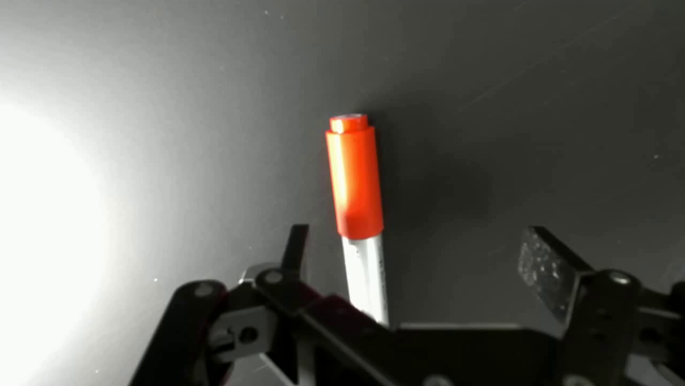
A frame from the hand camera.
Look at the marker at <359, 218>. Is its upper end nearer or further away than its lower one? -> nearer
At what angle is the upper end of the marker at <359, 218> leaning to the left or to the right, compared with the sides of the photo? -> 6 deg left
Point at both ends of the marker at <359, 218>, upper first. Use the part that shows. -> <349, 114> and <370, 326>
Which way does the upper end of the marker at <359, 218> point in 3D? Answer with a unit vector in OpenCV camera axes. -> (-0.11, -0.93, -0.35)
